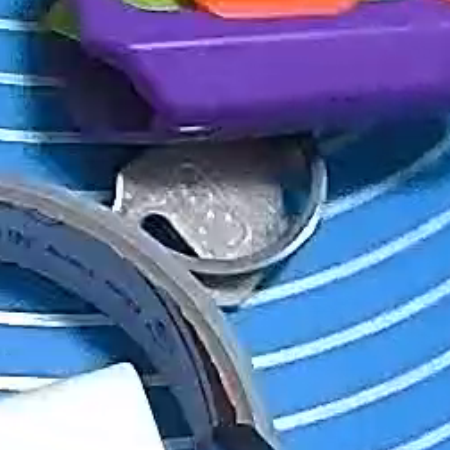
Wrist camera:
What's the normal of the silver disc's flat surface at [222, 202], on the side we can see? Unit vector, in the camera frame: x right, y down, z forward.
[0.33, -0.19, -0.92]
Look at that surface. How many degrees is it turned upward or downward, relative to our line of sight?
13° up
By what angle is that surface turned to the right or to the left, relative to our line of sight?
20° right
